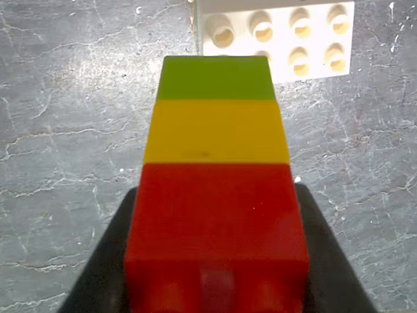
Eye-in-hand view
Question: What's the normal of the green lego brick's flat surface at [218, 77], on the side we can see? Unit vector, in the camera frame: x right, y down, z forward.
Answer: (0.02, -0.64, -0.77)

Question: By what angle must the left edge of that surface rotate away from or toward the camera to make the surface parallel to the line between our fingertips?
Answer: turn it 2 degrees away from the camera

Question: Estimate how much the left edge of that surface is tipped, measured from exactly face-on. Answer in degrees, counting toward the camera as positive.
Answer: 3

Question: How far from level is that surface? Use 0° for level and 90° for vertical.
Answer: 79 degrees

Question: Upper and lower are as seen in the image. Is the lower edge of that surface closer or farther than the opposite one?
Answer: closer

